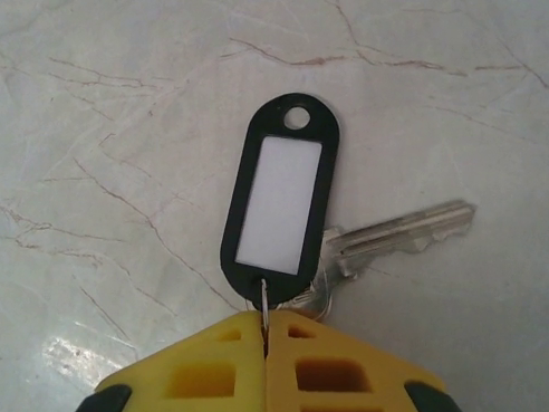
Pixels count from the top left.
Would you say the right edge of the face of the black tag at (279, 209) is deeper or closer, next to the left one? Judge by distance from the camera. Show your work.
Normal (right, down, forward): [-0.17, -0.14, -0.98]
Result: Closer.
